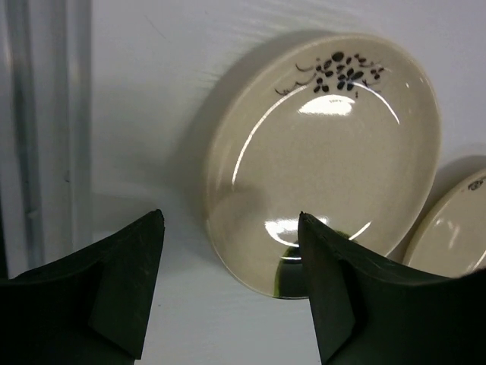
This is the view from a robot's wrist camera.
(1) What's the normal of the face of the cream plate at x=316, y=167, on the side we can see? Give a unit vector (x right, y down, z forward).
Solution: (0.33, 0.35, -0.88)
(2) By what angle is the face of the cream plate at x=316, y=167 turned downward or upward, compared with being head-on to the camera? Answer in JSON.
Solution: {"direction": "down", "degrees": 21}
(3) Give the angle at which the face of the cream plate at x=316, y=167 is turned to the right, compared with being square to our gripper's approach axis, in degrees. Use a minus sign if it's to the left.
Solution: 22
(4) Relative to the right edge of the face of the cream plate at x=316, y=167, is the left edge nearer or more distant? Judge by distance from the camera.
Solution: Nearer.
